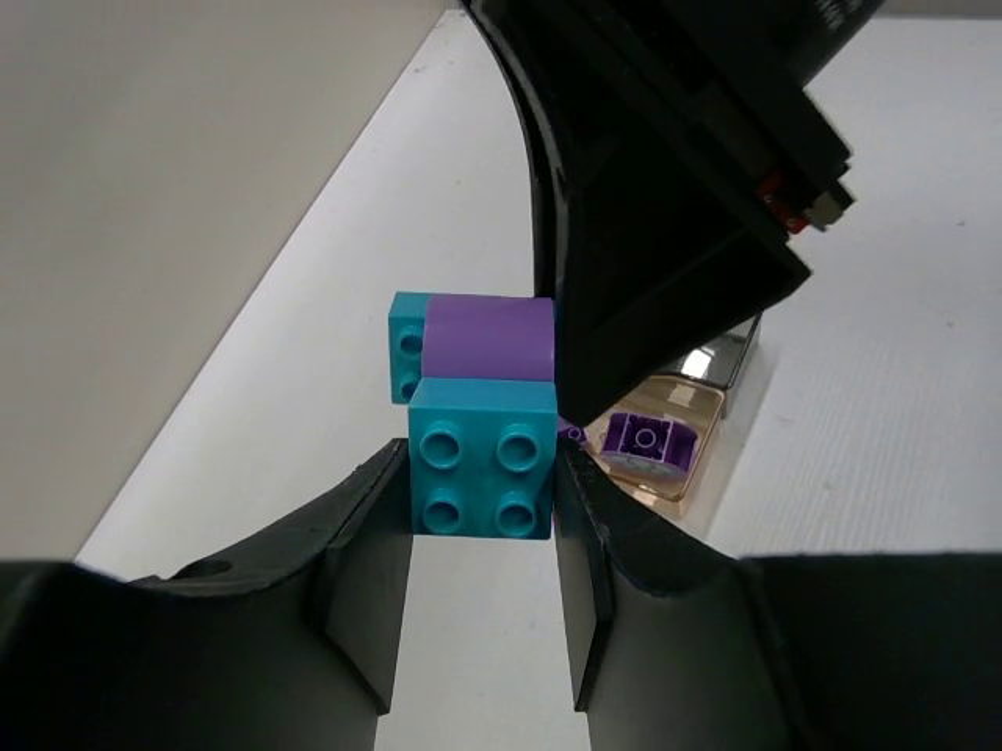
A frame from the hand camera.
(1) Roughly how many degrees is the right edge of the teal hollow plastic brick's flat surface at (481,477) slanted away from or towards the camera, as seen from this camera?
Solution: Towards by 2°
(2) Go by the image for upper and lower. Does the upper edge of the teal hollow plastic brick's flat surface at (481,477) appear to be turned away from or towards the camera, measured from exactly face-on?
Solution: Towards
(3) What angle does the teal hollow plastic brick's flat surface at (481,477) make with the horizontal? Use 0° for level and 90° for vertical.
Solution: 44°
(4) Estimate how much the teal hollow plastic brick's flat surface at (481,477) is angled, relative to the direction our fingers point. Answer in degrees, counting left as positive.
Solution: 0
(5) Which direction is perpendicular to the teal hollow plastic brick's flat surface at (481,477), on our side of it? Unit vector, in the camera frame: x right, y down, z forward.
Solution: (-0.01, 0.25, -0.97)
